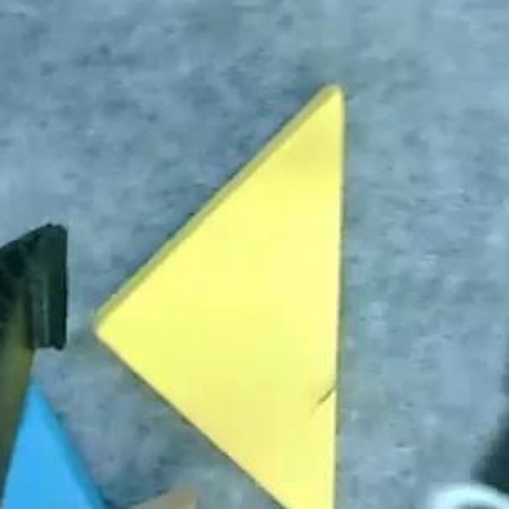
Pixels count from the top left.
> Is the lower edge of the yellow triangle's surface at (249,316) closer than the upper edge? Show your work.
Normal (right, down, forward): x=0.23, y=0.32, z=-0.92
Result: nope
